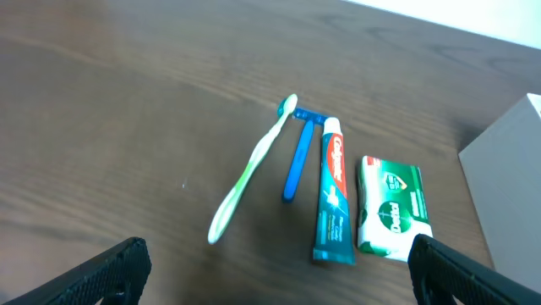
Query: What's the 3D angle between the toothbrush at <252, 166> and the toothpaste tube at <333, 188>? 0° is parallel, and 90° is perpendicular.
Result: 20°
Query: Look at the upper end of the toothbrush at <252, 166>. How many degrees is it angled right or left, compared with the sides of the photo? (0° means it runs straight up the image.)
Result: right by 32°
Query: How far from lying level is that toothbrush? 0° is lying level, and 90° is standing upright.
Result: 0°
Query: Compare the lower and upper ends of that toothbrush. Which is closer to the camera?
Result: lower
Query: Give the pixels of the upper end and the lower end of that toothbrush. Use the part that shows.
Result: <296, 94> and <206, 241>
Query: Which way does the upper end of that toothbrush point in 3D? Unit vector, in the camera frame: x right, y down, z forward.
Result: x=0.40, y=-0.69, z=0.60
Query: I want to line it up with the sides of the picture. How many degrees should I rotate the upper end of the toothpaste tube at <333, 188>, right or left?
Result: turn it right by 1°
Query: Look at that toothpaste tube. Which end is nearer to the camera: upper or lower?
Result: lower
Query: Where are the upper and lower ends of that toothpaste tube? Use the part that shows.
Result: <332, 118> and <334, 262>
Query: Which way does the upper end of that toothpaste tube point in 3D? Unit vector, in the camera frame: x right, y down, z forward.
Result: x=0.10, y=-0.84, z=0.53
